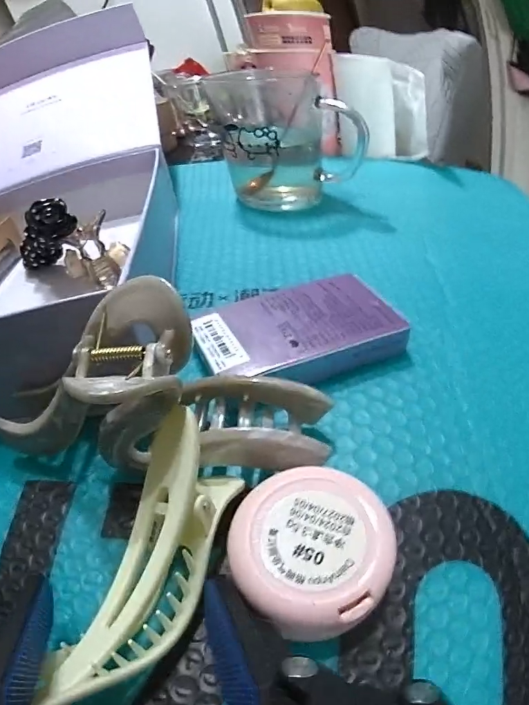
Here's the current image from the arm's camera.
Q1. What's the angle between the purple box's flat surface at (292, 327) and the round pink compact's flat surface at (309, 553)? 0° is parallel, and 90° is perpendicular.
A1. 1°

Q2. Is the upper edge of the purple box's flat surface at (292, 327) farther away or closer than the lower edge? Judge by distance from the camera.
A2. farther away

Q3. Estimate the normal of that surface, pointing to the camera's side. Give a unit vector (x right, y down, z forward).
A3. x=-0.06, y=-0.75, z=-0.66

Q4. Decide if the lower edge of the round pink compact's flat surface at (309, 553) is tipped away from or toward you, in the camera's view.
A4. toward

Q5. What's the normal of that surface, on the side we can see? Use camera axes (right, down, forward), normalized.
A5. x=-0.06, y=-0.74, z=-0.67

